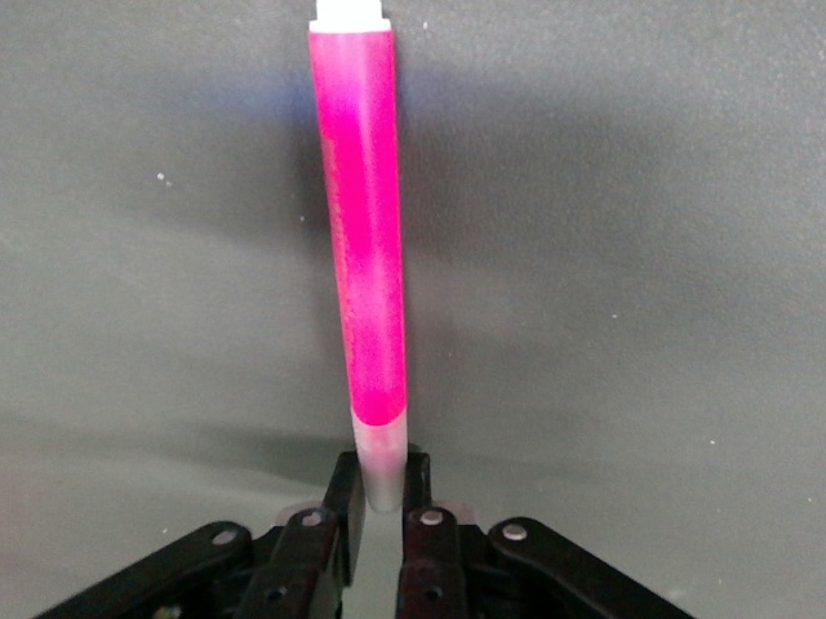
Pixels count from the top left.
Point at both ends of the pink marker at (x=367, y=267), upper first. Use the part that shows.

(x=347, y=0) and (x=387, y=510)

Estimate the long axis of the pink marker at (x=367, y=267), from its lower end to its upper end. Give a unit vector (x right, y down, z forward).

x=-0.02, y=-0.86, z=-0.51

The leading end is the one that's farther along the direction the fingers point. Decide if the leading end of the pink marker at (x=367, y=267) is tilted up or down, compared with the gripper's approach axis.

Down.

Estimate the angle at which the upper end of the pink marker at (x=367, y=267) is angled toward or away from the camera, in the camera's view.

33° toward.

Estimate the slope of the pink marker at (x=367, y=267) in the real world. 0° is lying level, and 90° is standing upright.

1°.

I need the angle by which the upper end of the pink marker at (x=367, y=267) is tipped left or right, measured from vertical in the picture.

4° left.

